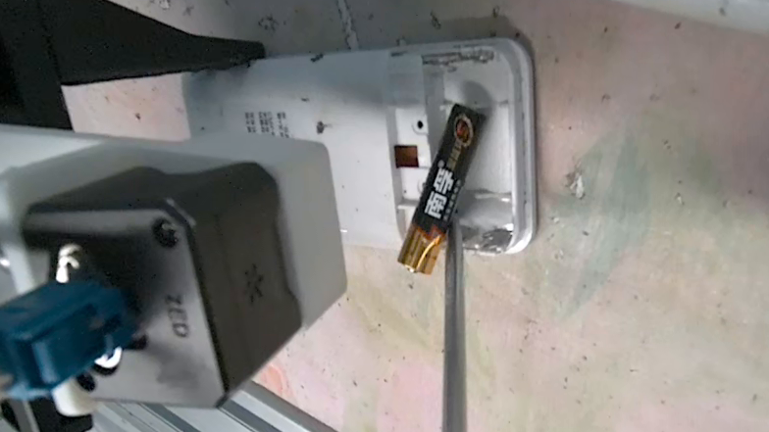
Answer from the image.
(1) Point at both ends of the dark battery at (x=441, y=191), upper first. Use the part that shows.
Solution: (x=470, y=108) and (x=414, y=271)
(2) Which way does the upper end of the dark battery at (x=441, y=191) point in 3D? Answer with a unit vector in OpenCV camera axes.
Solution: x=0.32, y=-0.92, z=-0.24
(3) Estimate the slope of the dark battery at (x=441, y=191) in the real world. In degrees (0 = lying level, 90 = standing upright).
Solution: 13 degrees.
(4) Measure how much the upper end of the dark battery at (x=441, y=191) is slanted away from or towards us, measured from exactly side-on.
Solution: 11 degrees towards.
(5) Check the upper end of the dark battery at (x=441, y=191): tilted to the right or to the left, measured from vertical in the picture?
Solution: Right.
